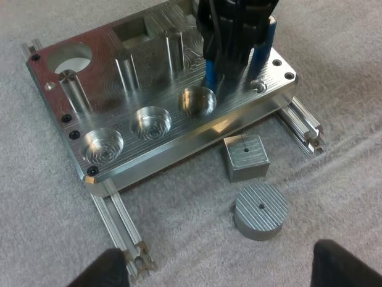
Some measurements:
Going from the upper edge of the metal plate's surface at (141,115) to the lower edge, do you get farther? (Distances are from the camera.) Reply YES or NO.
NO
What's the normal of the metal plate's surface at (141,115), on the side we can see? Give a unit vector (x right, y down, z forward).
(-0.03, -0.52, -0.85)
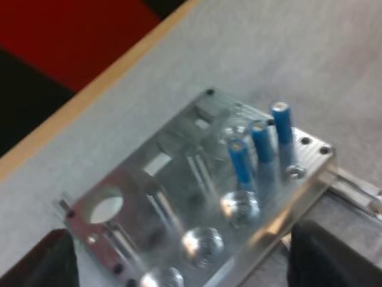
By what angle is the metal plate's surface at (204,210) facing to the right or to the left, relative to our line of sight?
Left by 16°
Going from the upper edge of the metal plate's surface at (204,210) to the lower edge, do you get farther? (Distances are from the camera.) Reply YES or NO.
NO
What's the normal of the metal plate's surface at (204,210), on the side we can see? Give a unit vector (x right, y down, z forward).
(-0.26, -0.63, -0.73)
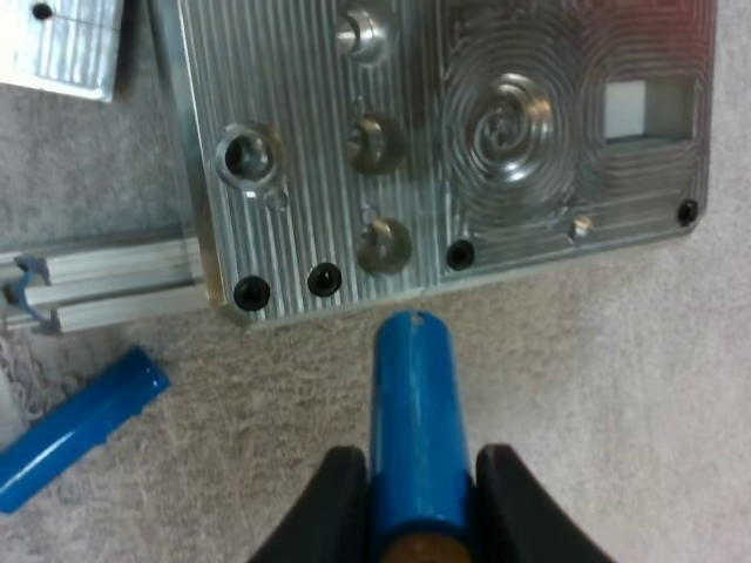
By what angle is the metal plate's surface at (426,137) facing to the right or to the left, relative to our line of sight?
Right by 27°
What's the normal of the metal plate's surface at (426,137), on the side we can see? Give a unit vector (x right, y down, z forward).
(0.39, 0.22, -0.90)
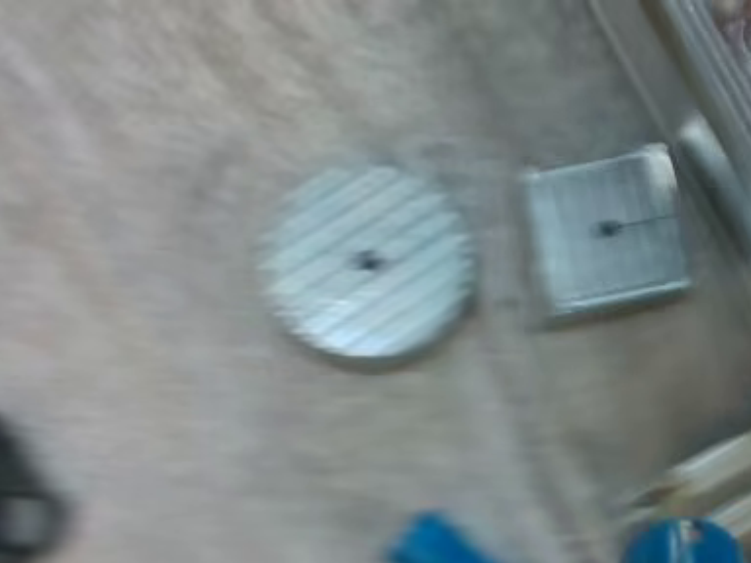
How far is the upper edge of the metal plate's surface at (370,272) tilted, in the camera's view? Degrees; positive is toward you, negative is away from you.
-16
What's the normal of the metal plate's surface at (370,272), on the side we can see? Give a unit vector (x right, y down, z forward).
(-0.03, -0.26, -0.96)
